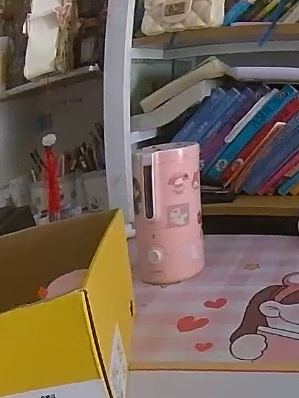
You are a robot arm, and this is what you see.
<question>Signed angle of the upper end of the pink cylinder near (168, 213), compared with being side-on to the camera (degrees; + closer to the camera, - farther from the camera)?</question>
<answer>14</answer>
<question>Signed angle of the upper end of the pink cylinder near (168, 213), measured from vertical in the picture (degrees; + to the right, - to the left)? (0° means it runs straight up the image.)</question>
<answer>-2</answer>
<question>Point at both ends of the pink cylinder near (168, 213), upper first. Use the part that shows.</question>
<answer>(167, 143) and (172, 283)</answer>
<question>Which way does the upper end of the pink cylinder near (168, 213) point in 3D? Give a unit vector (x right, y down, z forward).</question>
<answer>(-0.09, -0.98, -0.20)</answer>
